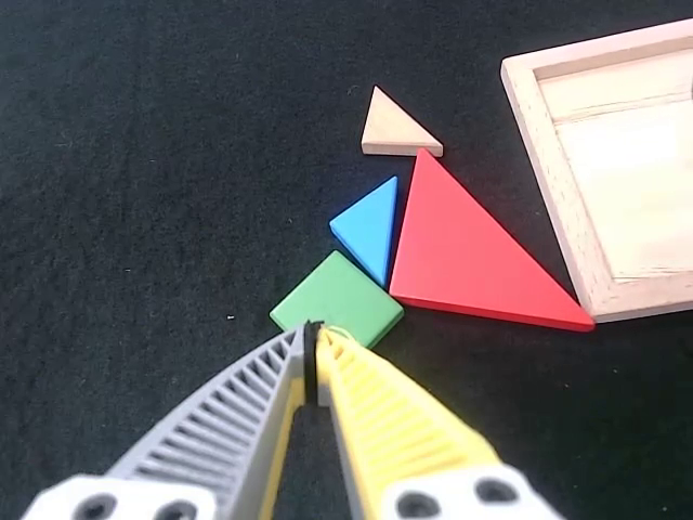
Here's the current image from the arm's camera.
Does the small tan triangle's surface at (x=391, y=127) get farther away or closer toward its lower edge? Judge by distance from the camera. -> closer
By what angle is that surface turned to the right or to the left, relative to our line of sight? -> left by 10 deg
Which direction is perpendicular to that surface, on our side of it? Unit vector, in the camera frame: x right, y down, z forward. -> x=-0.18, y=-0.51, z=-0.84
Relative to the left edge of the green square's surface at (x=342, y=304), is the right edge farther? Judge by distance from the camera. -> nope
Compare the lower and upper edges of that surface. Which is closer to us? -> lower
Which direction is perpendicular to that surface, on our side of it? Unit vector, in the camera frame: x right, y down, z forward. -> x=-0.18, y=-0.38, z=-0.91
